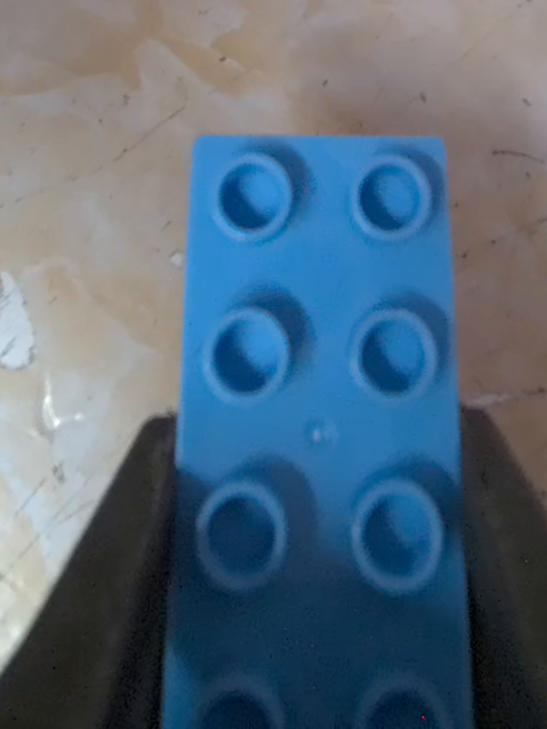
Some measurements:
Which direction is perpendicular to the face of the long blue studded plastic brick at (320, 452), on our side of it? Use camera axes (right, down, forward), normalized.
[-0.03, 0.09, -1.00]
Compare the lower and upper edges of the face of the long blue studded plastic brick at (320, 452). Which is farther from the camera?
The lower edge
